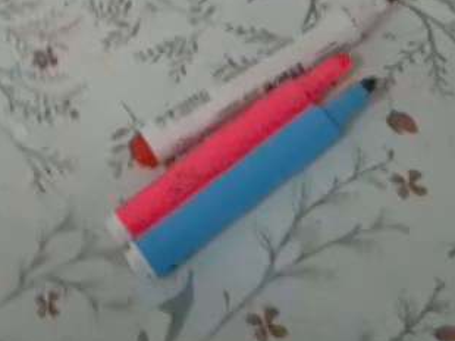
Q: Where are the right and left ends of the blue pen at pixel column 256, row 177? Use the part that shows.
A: column 378, row 82 and column 140, row 268
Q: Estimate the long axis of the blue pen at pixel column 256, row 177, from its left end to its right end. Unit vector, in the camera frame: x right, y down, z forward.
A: (0.77, -0.62, 0.18)
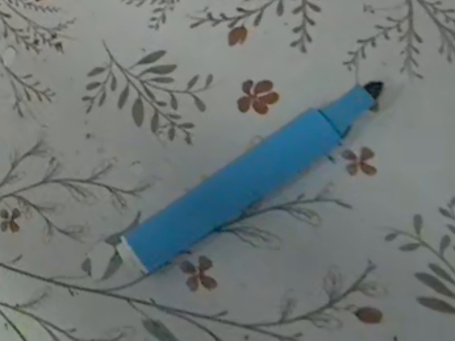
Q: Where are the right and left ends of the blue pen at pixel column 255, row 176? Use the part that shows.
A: column 384, row 86 and column 135, row 259
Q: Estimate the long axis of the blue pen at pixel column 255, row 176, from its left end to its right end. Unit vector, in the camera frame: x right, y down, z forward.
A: (0.79, -0.61, 0.06)
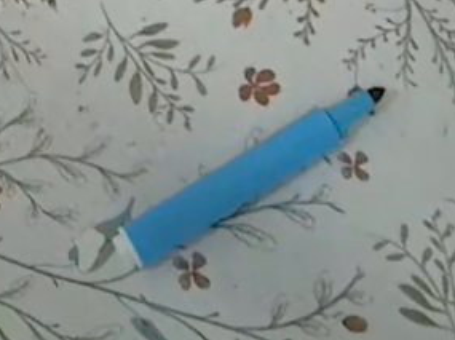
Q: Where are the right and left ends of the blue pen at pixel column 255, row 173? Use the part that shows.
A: column 385, row 92 and column 129, row 252
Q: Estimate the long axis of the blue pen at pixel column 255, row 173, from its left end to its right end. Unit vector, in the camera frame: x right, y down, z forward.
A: (0.84, -0.52, 0.15)
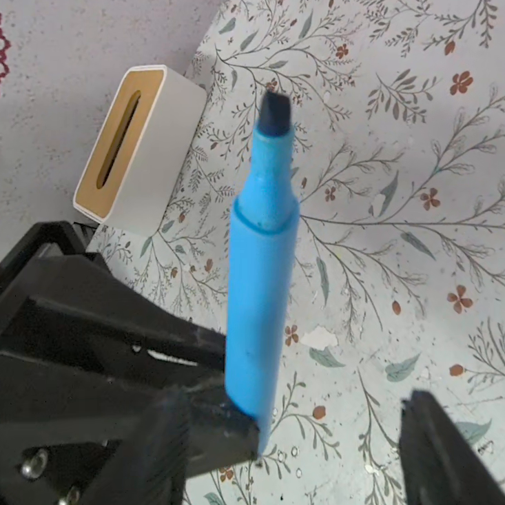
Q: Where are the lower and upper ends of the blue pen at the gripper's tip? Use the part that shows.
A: column 244, row 451 and column 276, row 92
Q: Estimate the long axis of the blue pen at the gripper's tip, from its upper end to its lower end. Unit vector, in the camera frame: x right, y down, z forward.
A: (-0.05, 0.71, 0.71)
